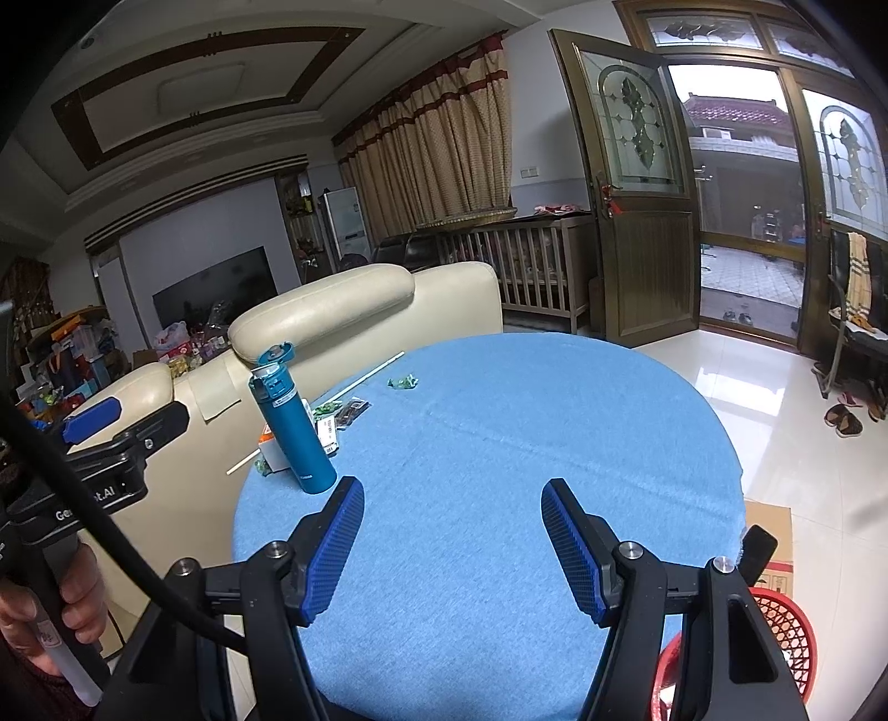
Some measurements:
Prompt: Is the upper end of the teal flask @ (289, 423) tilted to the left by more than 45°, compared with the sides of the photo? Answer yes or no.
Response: No

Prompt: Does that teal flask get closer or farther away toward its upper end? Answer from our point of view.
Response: Closer

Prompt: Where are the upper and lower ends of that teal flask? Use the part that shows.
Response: (258, 352) and (324, 491)

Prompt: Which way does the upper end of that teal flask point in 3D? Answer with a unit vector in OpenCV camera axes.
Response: x=-0.20, y=-0.90, z=-0.38

